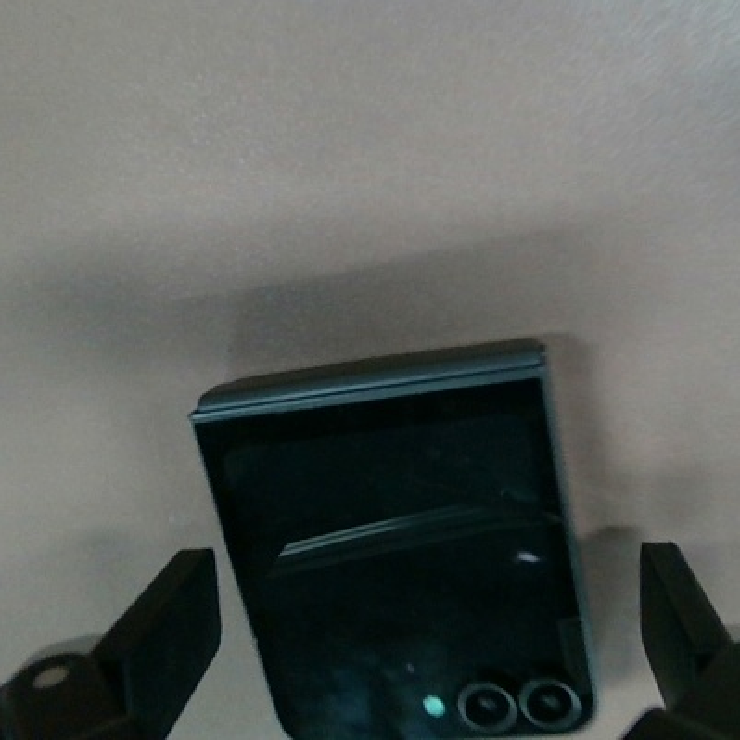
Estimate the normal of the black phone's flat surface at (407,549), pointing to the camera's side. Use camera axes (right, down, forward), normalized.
[-0.22, 0.28, -0.94]
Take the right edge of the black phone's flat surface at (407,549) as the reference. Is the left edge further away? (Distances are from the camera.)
yep
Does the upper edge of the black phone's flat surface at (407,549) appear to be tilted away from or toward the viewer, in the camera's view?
toward
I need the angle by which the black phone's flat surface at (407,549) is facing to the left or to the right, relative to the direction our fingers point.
left by 5 deg
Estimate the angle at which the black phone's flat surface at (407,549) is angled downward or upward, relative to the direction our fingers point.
down by 4 deg
